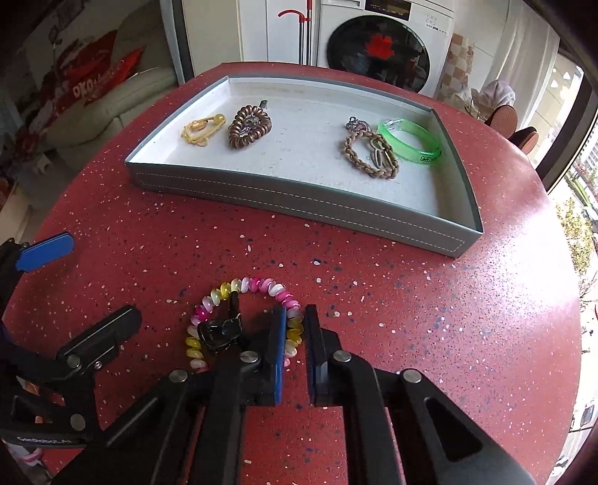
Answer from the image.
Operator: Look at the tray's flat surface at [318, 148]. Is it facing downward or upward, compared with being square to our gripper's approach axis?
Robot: Up
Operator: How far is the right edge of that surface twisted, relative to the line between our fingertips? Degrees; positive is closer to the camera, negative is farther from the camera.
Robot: 0
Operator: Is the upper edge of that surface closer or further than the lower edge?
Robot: Further
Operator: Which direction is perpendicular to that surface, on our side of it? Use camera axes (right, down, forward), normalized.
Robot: (0.02, -0.51, -0.86)
